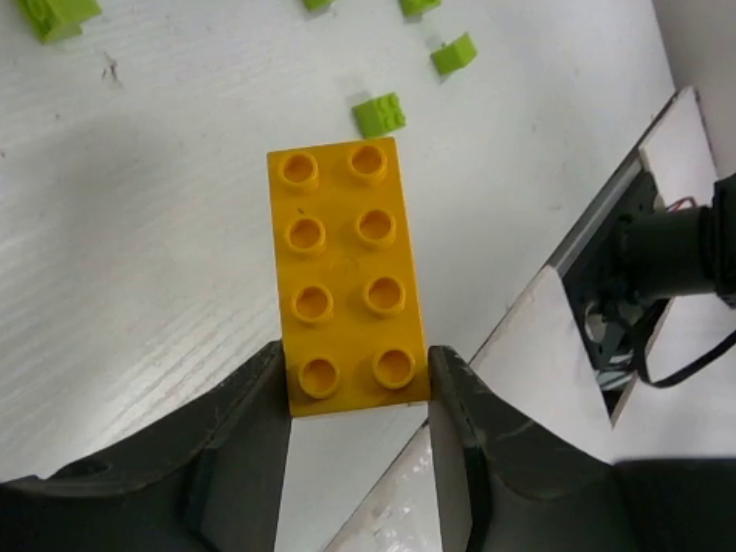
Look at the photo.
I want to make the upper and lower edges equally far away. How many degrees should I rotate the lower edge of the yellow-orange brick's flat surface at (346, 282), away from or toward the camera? Turn it 15 degrees away from the camera.
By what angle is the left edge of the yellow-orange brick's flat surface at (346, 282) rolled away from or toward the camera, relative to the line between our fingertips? 0 degrees.
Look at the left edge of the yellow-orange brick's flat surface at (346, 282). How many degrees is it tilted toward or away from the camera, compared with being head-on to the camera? 4 degrees away.
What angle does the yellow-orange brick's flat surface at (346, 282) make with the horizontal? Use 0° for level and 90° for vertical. 47 degrees.
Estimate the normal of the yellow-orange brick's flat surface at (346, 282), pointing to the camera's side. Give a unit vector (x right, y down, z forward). x=-0.04, y=-0.26, z=-0.96
